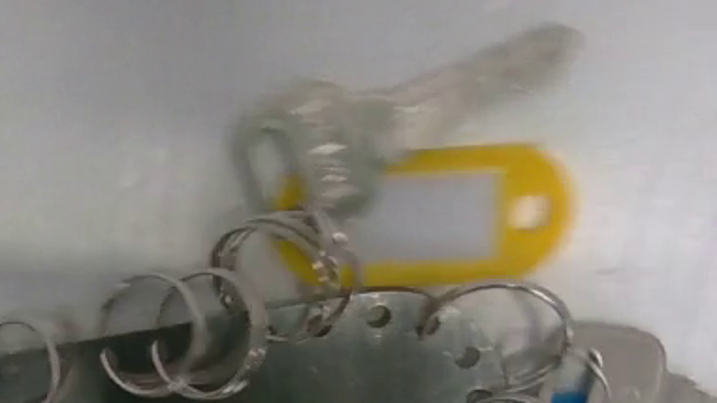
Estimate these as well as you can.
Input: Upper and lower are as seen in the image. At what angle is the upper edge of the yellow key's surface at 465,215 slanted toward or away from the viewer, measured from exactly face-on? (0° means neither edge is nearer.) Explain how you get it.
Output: Normal (right, down, forward): x=0.13, y=0.04, z=-0.99
Result: Toward by 4 degrees.
